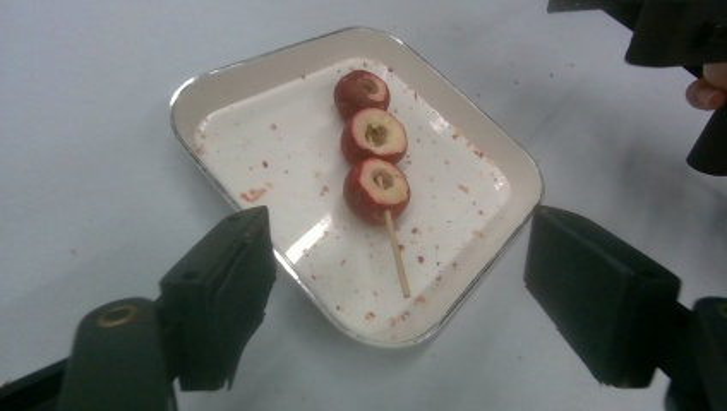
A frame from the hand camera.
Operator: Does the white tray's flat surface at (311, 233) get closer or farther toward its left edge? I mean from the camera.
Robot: Closer
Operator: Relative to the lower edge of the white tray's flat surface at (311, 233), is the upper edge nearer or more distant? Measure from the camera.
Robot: More distant
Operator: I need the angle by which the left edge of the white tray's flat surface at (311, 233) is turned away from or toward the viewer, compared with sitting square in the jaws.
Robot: Toward by 17°
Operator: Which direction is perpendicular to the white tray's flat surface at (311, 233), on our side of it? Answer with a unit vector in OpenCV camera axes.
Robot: x=0.29, y=-0.50, z=-0.82
